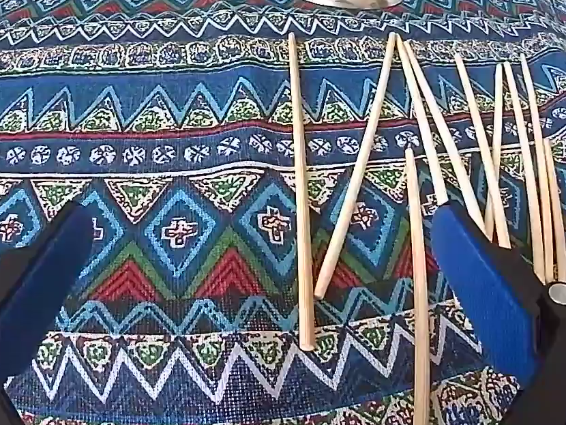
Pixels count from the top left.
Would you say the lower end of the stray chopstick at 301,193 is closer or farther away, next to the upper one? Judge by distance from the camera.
Closer.
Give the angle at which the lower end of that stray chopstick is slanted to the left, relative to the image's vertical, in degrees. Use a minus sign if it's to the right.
-3
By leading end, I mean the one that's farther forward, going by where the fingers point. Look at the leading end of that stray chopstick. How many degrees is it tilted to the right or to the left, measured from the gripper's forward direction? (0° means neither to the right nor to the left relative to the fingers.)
Right by 2 deg.
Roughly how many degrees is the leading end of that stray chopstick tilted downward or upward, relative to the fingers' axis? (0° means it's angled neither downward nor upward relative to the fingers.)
Up by 22 deg.
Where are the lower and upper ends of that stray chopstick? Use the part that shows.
307,351 and 291,33
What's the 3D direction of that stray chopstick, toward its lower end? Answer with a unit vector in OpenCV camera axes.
(0.01, 0.81, -0.58)
